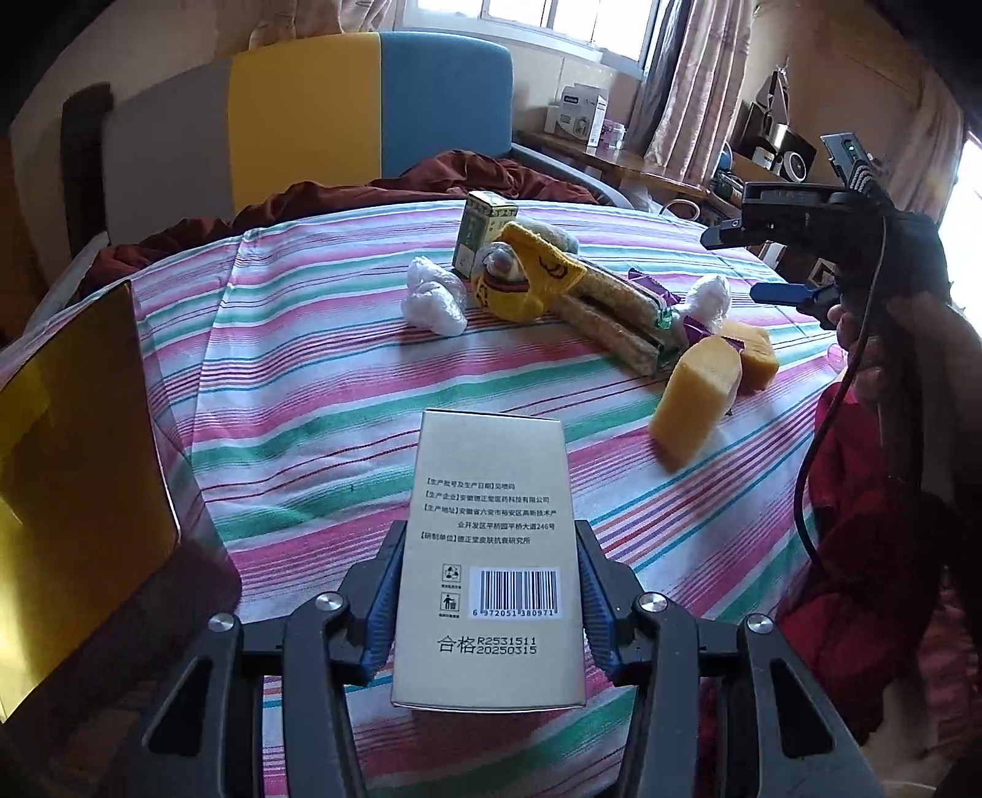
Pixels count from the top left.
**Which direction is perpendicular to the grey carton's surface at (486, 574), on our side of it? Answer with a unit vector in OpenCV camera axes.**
[0.10, -0.67, -0.73]

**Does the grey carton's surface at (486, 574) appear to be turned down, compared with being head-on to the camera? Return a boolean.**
False

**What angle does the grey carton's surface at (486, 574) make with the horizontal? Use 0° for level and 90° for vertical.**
3°.

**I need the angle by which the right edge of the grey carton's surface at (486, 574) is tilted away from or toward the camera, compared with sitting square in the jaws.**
4° away.

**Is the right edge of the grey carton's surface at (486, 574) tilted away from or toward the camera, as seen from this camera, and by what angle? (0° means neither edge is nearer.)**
5° away.

